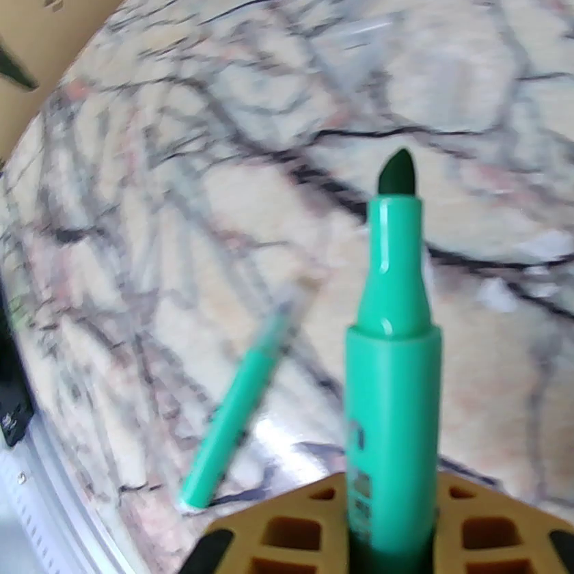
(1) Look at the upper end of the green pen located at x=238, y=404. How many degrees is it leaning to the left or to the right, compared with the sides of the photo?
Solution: Right by 26 degrees.
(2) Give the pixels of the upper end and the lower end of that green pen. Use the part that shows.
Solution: x=294, y=291 and x=188, y=513
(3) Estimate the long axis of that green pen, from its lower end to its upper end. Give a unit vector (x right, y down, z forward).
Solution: x=0.47, y=-0.88, z=0.02
